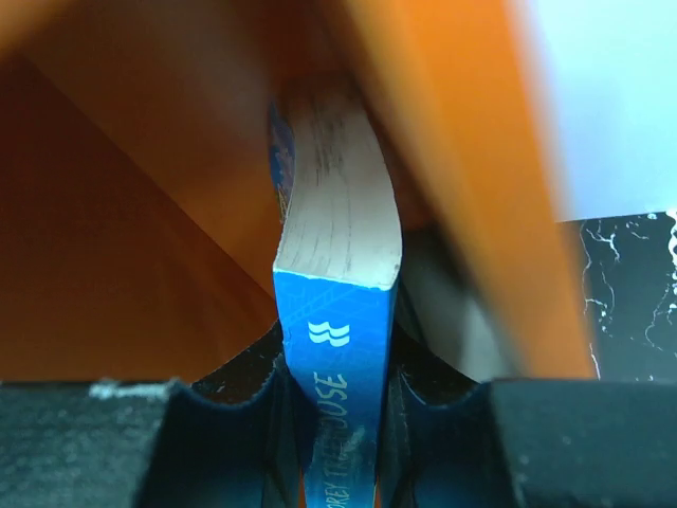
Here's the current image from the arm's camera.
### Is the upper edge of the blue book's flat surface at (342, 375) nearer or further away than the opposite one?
nearer

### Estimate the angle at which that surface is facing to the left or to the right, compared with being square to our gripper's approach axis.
to the left by 4°

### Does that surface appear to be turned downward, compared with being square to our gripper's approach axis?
no

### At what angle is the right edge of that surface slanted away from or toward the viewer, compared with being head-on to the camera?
toward the viewer by 5°

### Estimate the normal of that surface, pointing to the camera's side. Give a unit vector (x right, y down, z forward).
(-0.07, 0.53, -0.84)

